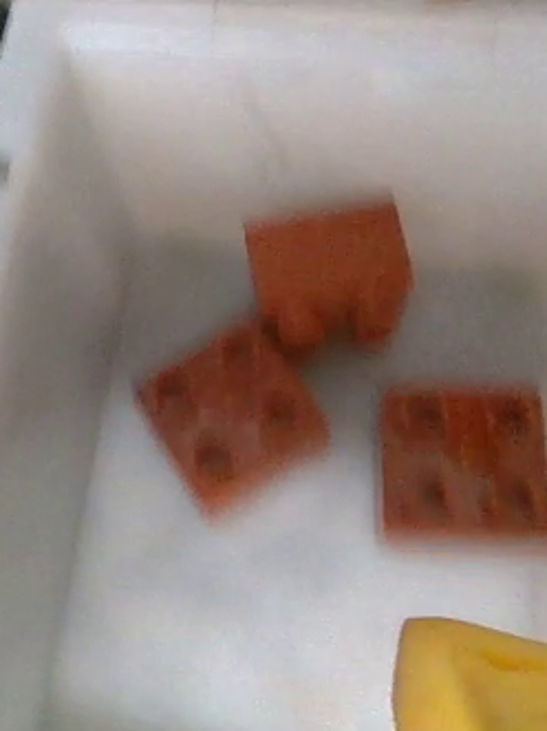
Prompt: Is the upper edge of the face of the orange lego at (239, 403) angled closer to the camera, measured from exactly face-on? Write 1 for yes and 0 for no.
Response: 0

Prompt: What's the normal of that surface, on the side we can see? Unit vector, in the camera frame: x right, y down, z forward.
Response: [0.04, -0.28, -0.96]

